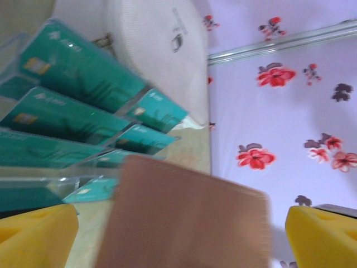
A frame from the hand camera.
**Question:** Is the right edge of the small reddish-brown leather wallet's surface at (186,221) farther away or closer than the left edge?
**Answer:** farther away

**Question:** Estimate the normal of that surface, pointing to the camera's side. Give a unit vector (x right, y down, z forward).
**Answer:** x=0.26, y=-0.24, z=-0.93

